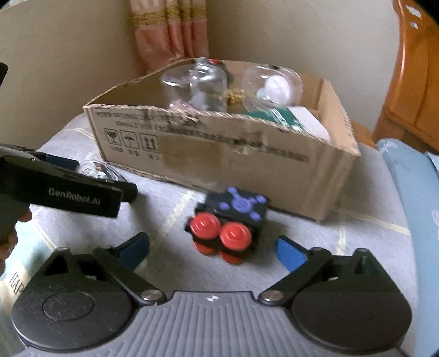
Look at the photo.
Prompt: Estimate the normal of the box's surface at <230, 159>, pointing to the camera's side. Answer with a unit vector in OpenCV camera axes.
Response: [-0.34, 0.63, -0.70]

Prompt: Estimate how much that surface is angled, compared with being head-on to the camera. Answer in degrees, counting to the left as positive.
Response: 21

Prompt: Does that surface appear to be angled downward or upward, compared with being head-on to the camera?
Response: downward

